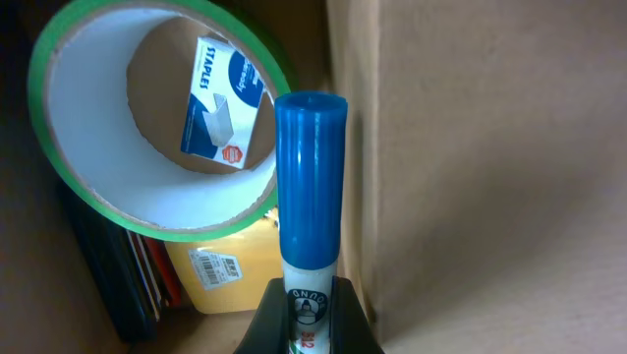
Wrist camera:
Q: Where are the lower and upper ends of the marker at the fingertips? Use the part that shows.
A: (308, 353) and (312, 91)
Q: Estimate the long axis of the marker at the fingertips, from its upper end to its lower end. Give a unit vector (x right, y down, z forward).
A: [-0.02, 0.93, 0.36]
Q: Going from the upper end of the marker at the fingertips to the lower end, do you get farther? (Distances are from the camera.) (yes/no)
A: Yes
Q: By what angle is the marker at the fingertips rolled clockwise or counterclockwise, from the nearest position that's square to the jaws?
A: 1° clockwise
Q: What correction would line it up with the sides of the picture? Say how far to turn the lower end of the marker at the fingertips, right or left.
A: Turn it 1° right
